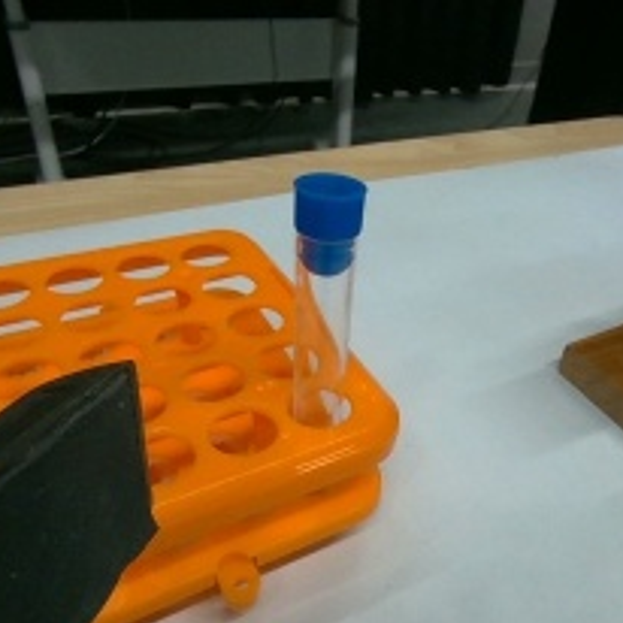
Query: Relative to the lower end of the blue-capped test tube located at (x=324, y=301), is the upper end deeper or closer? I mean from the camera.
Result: Closer.
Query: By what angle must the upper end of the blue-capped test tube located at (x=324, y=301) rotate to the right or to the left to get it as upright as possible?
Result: 0 degrees.
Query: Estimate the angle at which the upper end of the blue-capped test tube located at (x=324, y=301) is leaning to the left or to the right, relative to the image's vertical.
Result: 3 degrees right.
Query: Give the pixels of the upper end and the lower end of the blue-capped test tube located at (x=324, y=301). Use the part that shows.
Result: (x=331, y=173) and (x=317, y=425)
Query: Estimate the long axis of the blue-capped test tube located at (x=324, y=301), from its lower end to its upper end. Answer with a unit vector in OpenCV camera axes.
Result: [0.04, -0.83, -0.55]
